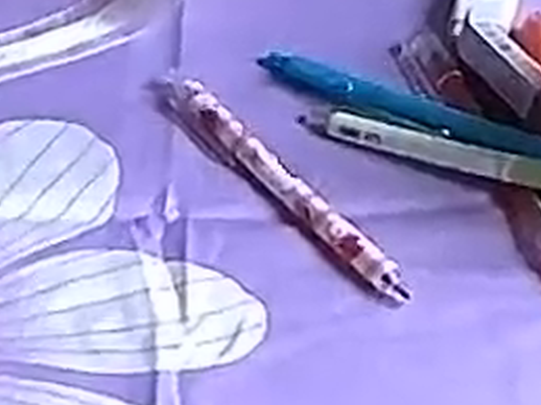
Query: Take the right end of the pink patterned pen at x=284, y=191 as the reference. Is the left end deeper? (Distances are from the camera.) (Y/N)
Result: Y
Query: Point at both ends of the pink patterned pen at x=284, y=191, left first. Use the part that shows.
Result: x=164, y=76 and x=408, y=300
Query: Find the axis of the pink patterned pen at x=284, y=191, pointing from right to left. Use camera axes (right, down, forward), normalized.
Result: [-0.60, -0.62, 0.51]
